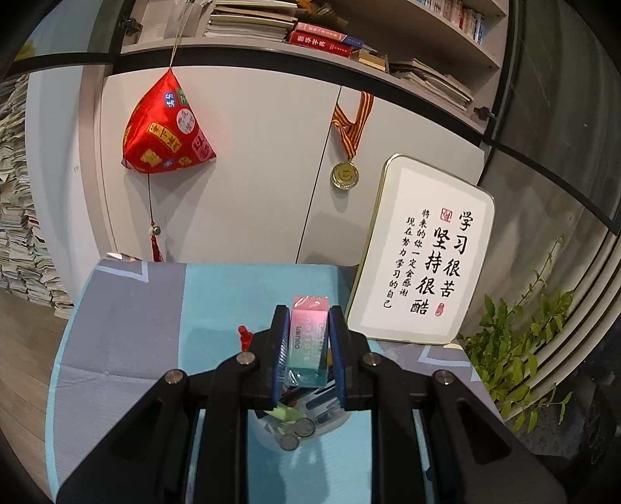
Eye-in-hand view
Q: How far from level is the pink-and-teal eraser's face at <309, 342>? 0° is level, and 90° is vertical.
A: 29°
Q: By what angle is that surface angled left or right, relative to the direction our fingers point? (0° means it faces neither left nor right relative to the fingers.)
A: left by 4°
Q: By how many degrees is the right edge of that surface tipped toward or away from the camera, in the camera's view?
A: toward the camera by 2°
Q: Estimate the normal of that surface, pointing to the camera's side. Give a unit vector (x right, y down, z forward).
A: (-0.04, -0.49, -0.87)
